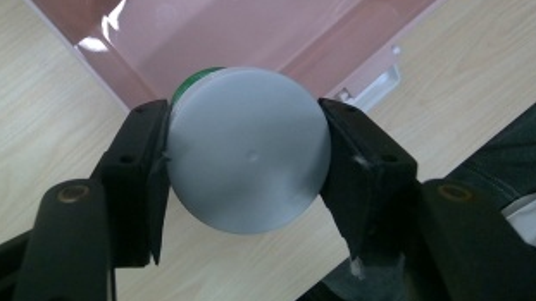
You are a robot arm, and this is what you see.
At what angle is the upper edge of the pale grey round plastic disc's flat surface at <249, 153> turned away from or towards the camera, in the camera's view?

Towards the camera by 14 degrees.

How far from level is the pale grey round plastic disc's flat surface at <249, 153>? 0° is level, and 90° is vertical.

2 degrees.

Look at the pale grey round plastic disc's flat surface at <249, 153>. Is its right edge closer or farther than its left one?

Farther.

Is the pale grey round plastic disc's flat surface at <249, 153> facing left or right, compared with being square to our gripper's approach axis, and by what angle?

Right by 3 degrees.

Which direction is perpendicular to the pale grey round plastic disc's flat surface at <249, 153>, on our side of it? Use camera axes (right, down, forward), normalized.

x=0.21, y=0.22, z=-0.95

